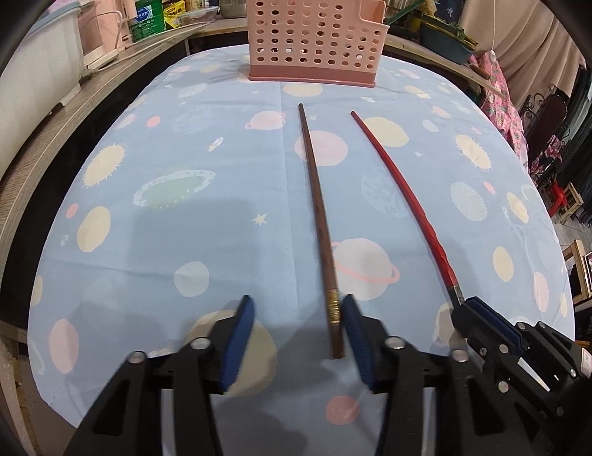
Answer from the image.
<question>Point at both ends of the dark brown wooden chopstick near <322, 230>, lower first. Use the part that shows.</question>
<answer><339, 358> and <299, 103></answer>
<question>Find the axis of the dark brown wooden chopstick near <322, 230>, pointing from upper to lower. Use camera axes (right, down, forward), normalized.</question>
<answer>x=0.08, y=0.86, z=-0.50</answer>
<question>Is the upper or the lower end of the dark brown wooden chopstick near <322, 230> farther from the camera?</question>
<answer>Upper.</answer>
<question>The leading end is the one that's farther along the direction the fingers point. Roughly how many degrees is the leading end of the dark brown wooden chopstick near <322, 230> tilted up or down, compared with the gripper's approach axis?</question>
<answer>47° up.</answer>
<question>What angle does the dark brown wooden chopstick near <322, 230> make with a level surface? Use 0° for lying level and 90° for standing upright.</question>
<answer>1°.</answer>
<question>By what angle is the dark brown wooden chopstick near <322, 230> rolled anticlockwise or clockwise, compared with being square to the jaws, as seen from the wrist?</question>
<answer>6° anticlockwise.</answer>
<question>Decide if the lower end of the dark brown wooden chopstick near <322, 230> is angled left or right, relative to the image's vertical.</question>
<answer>Right.</answer>
